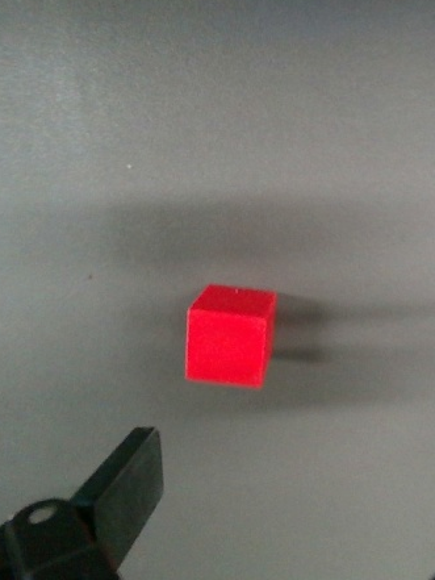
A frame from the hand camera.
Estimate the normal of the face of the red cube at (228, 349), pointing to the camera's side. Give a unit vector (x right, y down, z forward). [-0.24, 0.35, -0.91]
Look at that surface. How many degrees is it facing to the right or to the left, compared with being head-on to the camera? 14 deg left
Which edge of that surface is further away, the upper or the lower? lower
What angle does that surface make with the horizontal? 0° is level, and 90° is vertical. 2 deg
